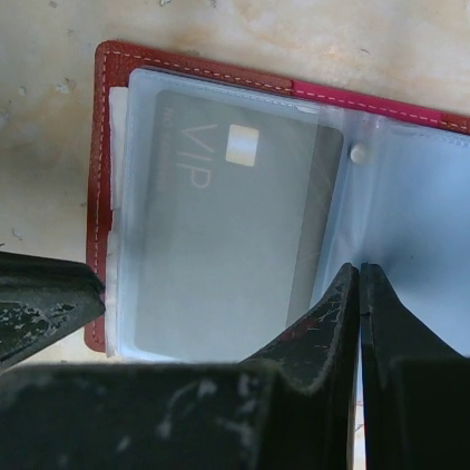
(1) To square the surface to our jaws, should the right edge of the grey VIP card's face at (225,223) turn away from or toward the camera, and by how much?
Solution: Turn it away from the camera by 4°
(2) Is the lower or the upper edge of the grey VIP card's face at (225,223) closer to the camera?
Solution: Upper
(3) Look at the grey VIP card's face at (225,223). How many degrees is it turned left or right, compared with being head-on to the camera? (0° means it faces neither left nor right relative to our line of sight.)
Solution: Left by 21°
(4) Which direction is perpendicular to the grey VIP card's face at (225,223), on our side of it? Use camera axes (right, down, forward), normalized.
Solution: x=-0.33, y=0.30, z=-0.89
